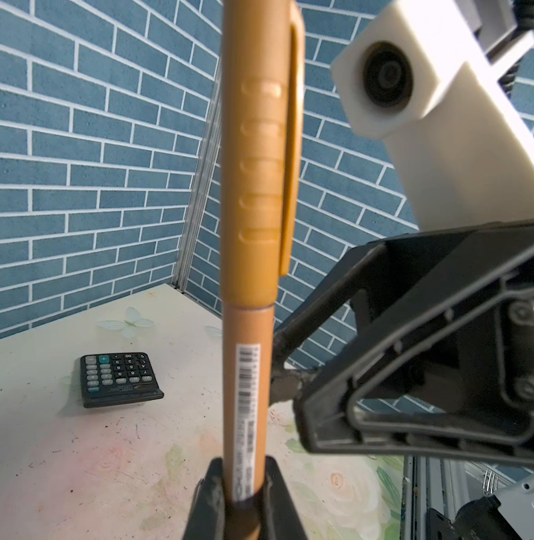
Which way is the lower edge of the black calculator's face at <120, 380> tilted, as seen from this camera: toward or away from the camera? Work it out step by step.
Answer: Normal (right, down, forward): (0.28, -0.93, -0.25)
Result: Toward
